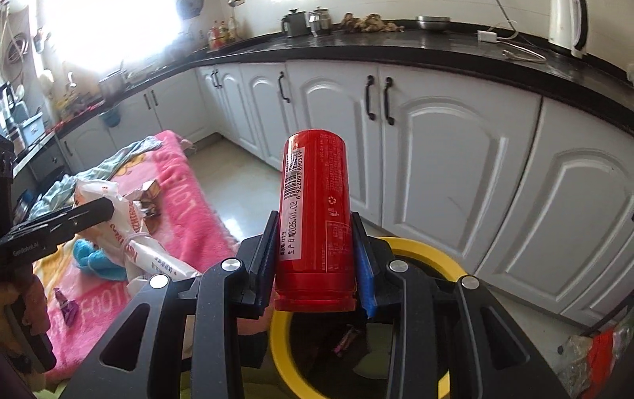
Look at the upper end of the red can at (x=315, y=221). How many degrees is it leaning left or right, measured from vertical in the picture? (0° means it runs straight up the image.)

0°

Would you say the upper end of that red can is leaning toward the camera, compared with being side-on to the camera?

no

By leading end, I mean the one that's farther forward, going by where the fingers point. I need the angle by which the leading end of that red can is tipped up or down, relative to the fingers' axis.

41° up

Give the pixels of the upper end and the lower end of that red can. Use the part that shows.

(x=315, y=129) and (x=316, y=312)

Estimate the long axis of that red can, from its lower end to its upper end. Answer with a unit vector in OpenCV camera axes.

(-0.01, -0.91, 0.42)

